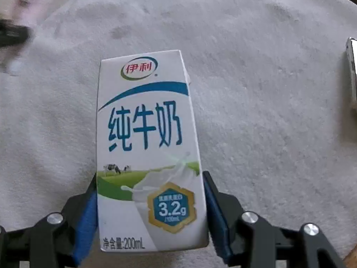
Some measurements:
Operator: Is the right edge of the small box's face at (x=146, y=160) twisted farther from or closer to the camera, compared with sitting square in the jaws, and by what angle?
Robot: 7° closer to the camera.
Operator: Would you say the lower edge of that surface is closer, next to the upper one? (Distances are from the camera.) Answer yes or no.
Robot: Yes.
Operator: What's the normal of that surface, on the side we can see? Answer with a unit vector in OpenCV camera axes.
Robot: x=-0.01, y=-0.33, z=-0.94
